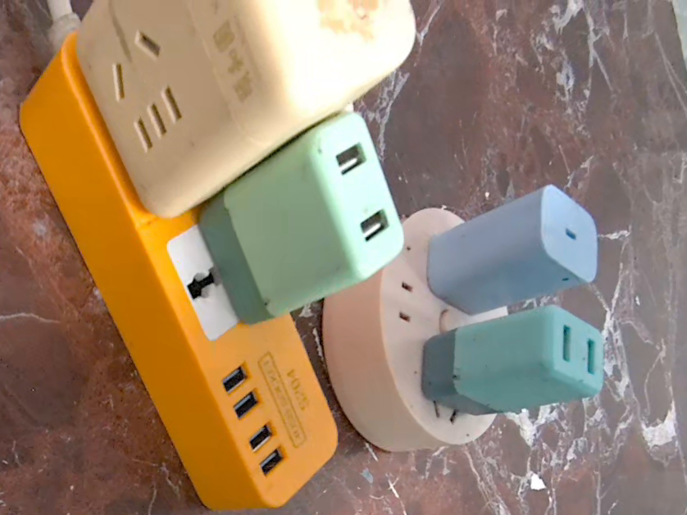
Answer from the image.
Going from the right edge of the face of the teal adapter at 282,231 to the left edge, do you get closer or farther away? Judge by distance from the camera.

farther away

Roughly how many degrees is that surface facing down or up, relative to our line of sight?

19 deg down

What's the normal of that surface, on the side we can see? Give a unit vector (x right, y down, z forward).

x=-0.46, y=0.30, z=-0.84

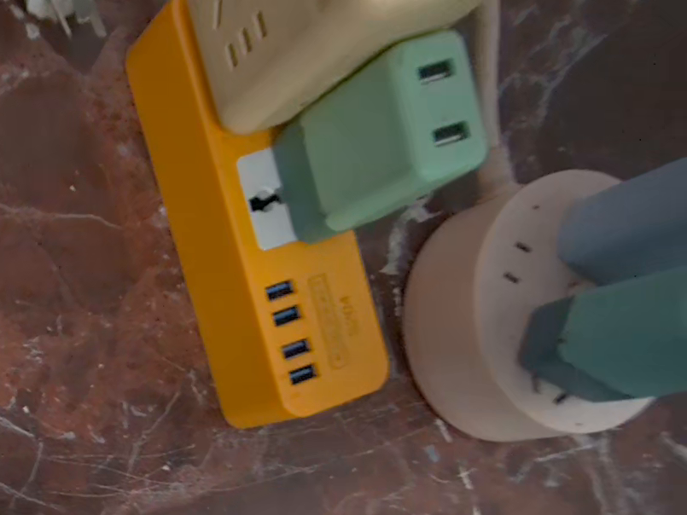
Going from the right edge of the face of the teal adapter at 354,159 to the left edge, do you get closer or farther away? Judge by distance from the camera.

farther away

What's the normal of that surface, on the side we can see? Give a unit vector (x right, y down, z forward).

x=-0.65, y=0.16, z=-0.75

